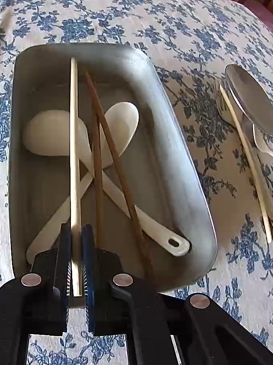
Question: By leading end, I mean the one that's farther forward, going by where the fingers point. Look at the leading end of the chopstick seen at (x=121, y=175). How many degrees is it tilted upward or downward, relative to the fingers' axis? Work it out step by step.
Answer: Ends: upper (x=84, y=69); lower (x=152, y=283)
Axis, lower to upper (right, down, forward): [-0.31, -0.93, 0.19]
Fingers: [-0.24, -0.31, 0.92]
Result: Up by 56°.

